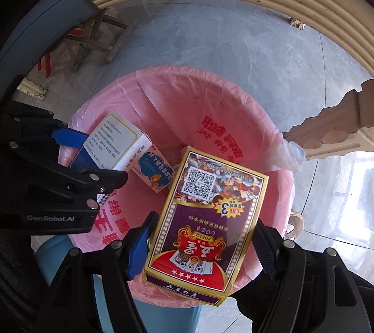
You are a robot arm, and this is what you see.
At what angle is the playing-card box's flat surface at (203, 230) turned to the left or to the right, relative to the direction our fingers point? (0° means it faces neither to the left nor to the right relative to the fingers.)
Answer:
2° right.
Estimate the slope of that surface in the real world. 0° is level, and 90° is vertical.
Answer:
13°.
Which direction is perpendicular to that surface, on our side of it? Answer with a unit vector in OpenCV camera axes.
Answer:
x=-0.06, y=-0.28, z=-0.96
